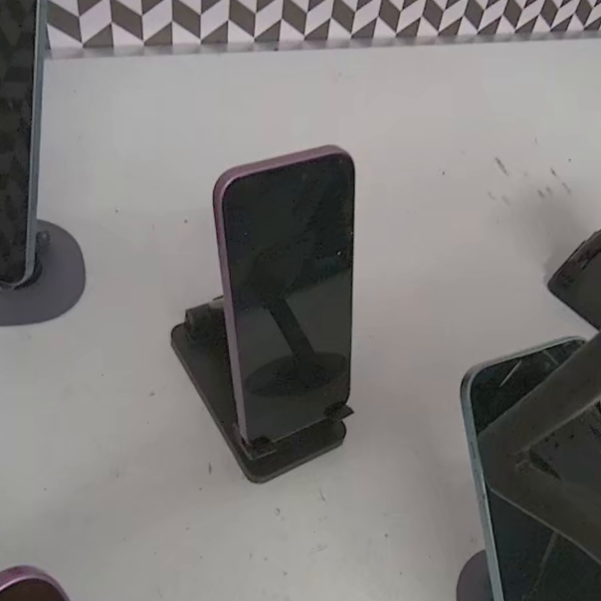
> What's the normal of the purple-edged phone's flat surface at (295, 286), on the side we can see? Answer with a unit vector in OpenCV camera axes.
x=0.54, y=0.44, z=-0.72
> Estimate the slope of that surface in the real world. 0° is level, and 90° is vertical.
70°
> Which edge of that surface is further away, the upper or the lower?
the lower edge
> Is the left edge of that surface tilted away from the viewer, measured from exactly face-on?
no
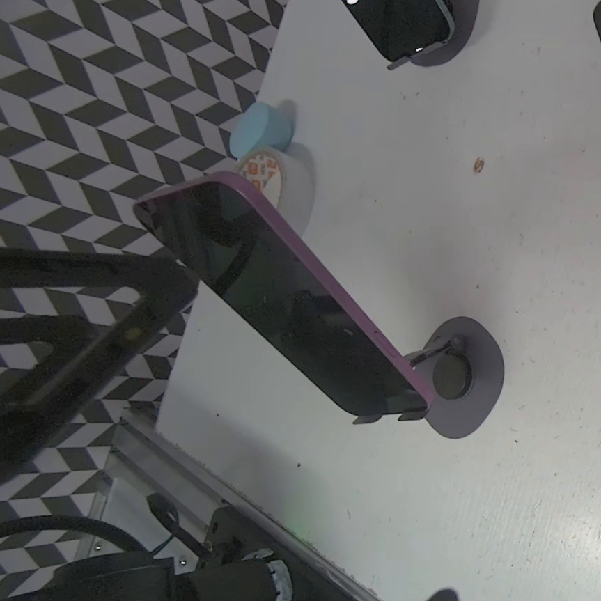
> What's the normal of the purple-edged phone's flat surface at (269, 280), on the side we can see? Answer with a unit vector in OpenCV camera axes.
x=-0.46, y=0.66, z=-0.59
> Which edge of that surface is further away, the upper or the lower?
the lower edge
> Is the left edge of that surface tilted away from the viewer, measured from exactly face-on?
yes
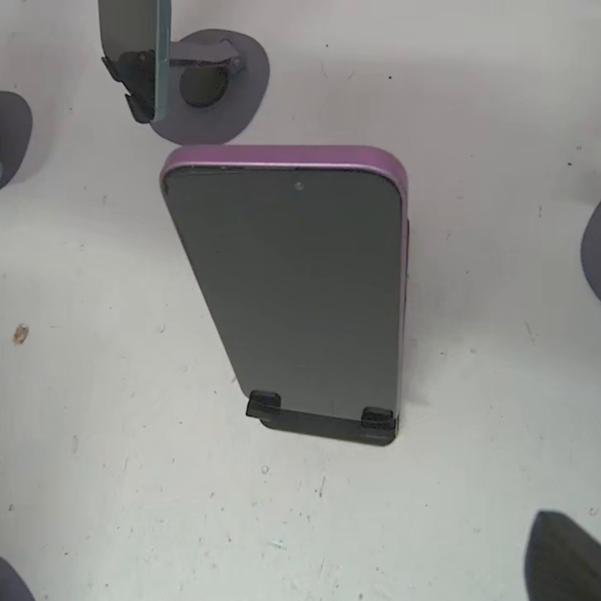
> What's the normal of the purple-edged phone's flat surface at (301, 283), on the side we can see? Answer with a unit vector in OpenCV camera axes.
x=-0.12, y=0.84, z=-0.53
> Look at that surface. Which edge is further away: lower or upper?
the lower edge
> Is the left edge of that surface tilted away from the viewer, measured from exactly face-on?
yes
